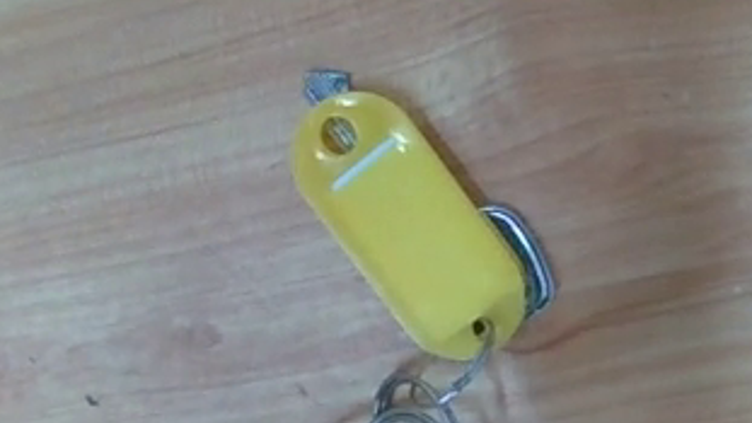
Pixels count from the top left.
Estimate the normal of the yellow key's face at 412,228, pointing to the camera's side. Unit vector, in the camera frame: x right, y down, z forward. (-0.31, 0.13, -0.94)
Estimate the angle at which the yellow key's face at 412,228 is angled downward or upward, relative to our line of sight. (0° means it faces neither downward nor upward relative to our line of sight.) Downward by 9°
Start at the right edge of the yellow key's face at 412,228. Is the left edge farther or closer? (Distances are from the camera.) Farther
